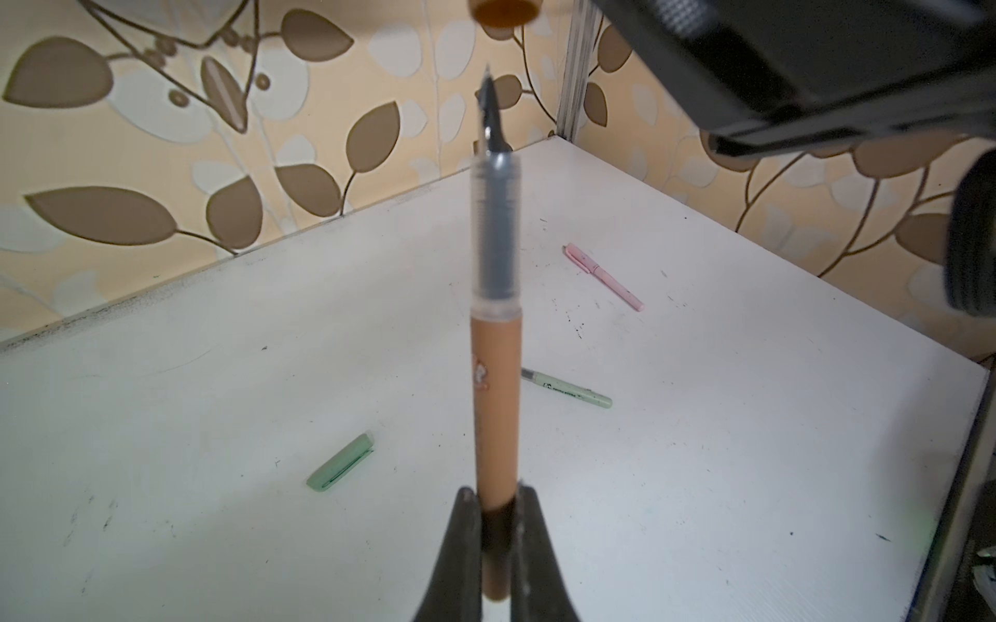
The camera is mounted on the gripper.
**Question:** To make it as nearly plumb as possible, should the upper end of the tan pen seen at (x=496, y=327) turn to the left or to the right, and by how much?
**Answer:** Turn it right by 2°

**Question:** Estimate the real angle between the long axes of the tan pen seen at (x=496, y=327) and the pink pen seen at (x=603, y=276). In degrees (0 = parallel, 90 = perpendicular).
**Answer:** 63°

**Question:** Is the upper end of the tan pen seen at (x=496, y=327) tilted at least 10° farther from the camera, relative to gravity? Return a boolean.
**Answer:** True

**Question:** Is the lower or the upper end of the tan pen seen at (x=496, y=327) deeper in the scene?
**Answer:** Lower

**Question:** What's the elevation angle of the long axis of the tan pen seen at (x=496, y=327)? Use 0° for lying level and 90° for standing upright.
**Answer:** 57°

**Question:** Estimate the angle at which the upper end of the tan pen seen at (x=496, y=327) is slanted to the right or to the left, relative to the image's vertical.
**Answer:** 0°

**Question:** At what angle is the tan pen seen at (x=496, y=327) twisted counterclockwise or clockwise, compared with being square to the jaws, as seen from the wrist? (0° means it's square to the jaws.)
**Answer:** 0°

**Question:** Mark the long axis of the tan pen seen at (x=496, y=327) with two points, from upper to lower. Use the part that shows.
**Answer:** (x=495, y=71) and (x=497, y=599)

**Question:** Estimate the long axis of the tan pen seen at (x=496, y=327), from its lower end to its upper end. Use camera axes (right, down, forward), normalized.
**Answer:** (0.00, -0.96, -0.27)

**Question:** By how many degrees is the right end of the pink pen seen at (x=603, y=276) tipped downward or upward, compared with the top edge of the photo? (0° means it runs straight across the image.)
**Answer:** Down by 38°

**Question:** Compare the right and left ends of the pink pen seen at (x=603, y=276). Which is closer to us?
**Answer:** Right

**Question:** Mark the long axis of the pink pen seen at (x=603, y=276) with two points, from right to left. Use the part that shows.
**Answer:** (x=643, y=308) and (x=565, y=246)

